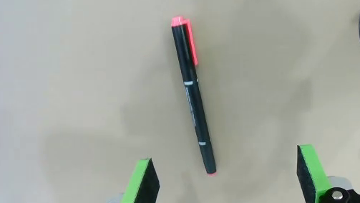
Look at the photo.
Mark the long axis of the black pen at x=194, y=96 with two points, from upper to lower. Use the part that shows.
x=179, y=16 and x=211, y=175
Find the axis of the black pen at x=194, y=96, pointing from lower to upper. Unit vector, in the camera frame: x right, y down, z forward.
x=-0.20, y=-0.92, z=-0.34
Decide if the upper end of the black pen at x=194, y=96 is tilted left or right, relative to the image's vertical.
Left
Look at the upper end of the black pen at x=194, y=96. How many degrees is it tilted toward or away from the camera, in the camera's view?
Toward by 21°
